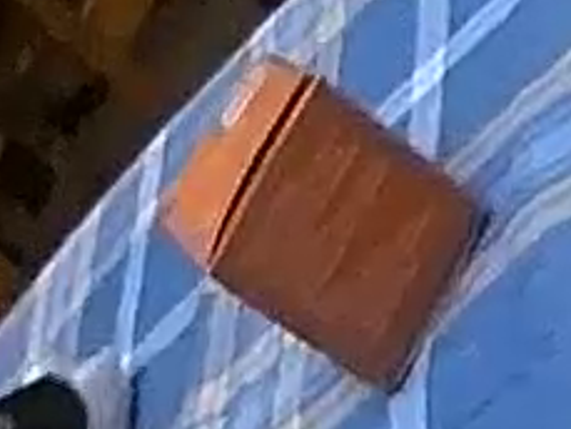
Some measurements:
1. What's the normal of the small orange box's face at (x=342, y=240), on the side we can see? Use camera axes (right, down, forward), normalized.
(0.25, 0.21, -0.95)
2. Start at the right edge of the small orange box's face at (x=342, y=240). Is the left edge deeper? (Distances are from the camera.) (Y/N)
N
